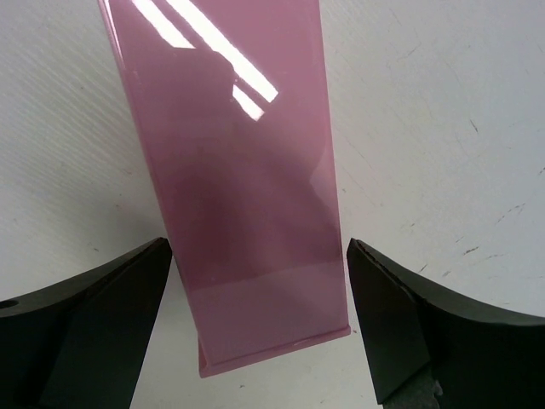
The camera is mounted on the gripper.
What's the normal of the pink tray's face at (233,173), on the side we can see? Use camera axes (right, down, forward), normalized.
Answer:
[0.26, 0.29, -0.92]
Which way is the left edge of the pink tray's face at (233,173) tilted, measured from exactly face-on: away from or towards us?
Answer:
towards
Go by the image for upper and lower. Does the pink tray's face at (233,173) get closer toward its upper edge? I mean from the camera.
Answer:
yep
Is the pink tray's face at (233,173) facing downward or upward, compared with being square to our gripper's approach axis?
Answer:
up
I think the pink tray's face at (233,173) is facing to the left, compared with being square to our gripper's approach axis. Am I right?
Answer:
nope
